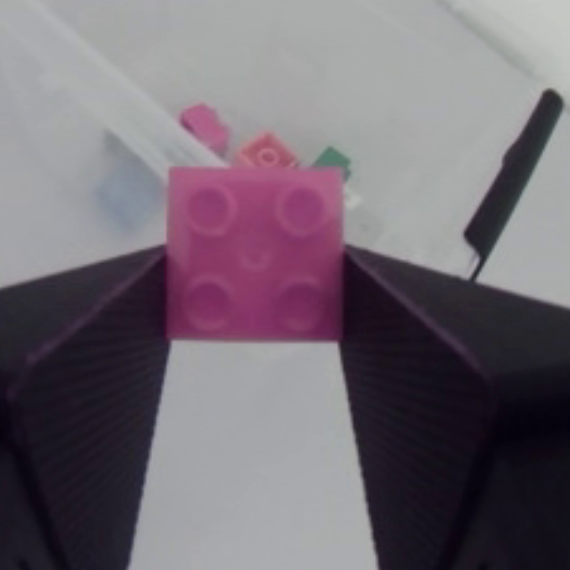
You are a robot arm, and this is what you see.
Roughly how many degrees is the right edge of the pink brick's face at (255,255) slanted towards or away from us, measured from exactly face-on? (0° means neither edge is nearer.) 0°
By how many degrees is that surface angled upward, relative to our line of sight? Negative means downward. -7
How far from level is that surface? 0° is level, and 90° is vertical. 34°
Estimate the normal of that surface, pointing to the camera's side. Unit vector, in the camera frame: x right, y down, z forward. (0.05, 0.17, -0.98)
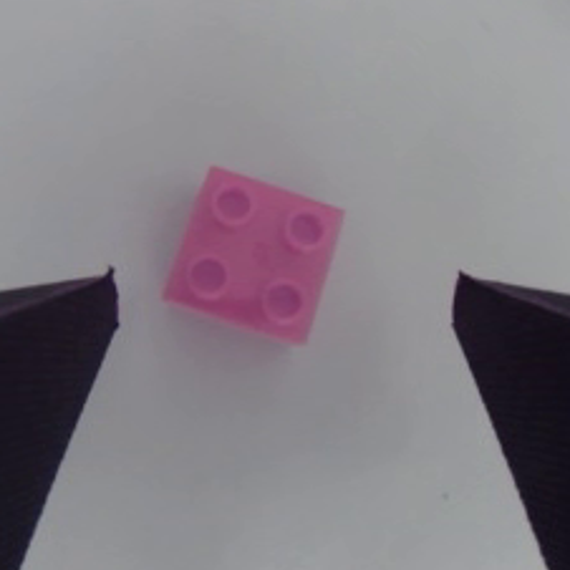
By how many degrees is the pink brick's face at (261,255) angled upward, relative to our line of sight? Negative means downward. 8
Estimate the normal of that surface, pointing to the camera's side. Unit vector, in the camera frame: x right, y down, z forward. (0.13, -0.09, -0.99)
